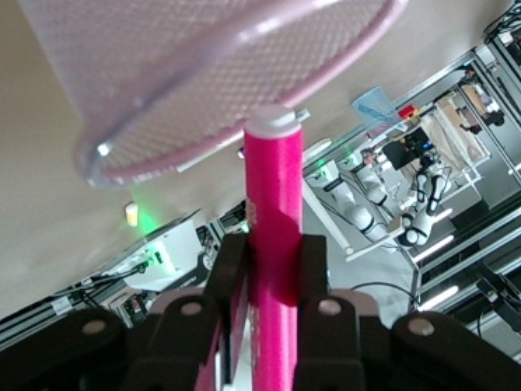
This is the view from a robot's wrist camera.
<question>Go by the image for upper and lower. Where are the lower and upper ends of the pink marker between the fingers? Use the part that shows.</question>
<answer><277, 390> and <271, 105></answer>
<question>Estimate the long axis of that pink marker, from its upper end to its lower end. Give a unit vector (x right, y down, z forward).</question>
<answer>(0.03, 0.88, 0.48)</answer>
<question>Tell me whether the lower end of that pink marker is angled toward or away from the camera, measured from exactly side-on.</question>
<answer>away</answer>
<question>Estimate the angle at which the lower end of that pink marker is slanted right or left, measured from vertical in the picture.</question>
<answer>right by 1°</answer>
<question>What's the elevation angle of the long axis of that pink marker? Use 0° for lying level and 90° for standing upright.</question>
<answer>48°</answer>
